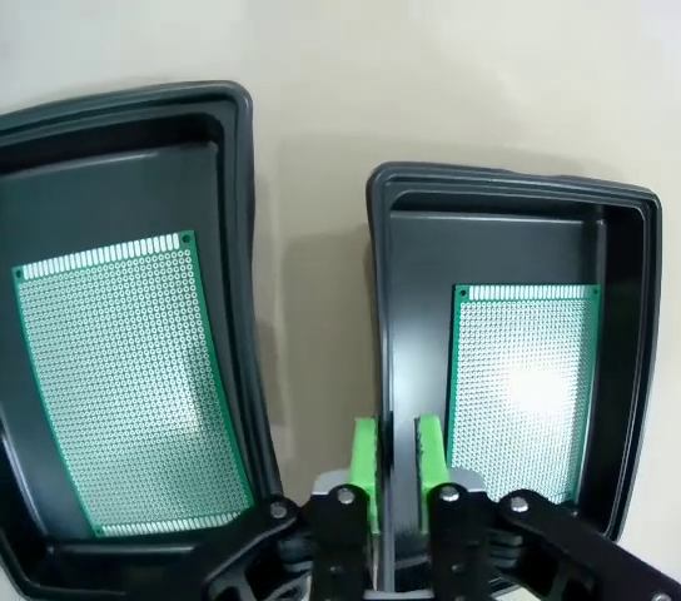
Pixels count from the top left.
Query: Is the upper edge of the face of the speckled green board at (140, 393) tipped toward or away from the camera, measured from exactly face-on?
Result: toward
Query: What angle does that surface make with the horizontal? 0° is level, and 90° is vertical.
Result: 2 degrees
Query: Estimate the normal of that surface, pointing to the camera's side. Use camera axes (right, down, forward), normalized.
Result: [0.17, 0.13, -0.98]
